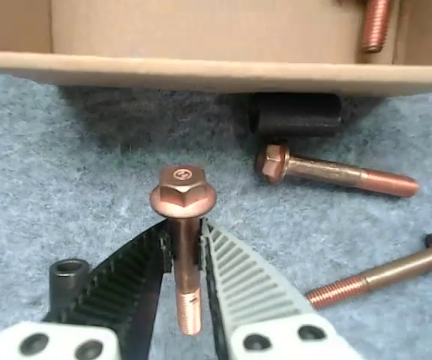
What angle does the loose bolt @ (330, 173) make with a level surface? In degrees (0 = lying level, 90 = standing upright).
6 degrees.
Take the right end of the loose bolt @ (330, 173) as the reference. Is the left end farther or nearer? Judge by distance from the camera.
Nearer.
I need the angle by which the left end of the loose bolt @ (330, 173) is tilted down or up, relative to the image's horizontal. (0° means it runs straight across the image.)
10 degrees up.
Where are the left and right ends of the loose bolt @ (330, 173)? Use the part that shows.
(256, 159) and (418, 189)
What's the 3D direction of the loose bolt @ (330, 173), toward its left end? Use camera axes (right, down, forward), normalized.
(-0.96, -0.17, -0.22)
